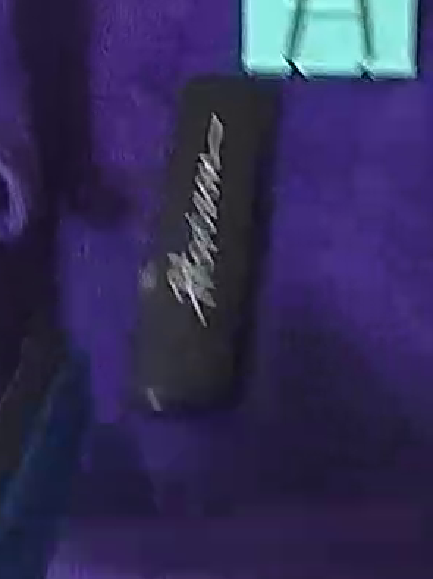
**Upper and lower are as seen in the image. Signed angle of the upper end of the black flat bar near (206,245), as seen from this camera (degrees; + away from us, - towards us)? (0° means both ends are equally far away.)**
27

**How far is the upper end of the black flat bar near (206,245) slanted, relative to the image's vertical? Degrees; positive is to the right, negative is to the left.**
8

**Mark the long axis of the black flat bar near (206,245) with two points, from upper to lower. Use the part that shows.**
(231,71) and (183,419)

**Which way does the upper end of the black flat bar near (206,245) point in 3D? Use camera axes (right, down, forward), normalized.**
(0.12, -0.91, 0.39)

